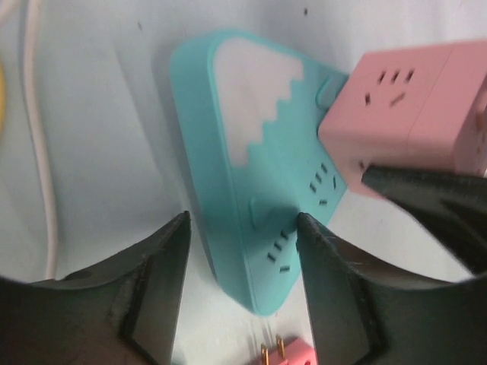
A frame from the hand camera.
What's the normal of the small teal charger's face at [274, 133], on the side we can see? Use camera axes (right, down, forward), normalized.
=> (0.59, 0.15, -0.80)
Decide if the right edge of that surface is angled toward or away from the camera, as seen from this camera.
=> away from the camera
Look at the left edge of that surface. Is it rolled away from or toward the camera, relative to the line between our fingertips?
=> toward the camera
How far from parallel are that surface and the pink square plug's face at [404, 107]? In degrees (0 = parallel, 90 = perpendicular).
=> 85 deg
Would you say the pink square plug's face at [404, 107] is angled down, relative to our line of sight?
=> no
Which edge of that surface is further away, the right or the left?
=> the left edge
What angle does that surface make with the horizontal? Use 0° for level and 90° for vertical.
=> 78 deg
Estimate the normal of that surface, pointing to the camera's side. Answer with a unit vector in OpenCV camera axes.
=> (-0.56, -0.55, -0.63)
